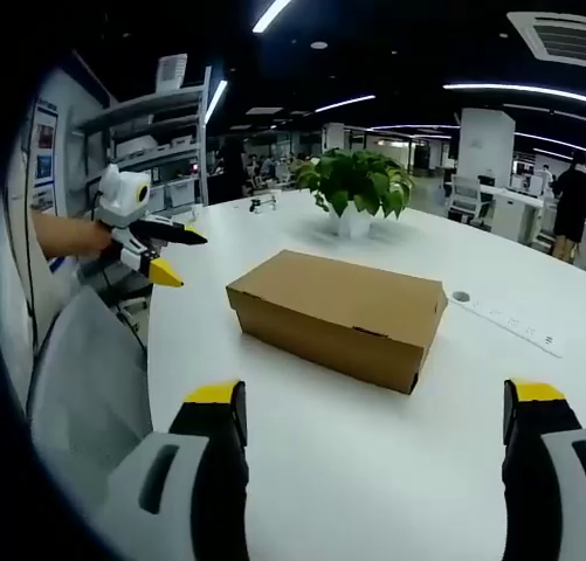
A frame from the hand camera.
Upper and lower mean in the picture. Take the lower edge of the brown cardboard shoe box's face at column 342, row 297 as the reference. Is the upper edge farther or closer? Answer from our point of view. Farther
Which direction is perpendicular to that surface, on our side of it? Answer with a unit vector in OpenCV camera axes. x=-0.12, y=-0.87, z=-0.47
